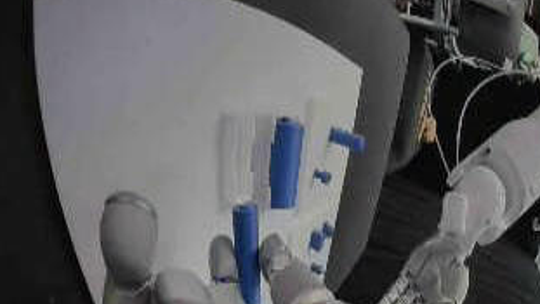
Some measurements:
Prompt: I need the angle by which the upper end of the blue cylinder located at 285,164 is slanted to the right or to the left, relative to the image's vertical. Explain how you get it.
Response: Ends: upper 289,119; lower 281,208
Result: to the right by 5°

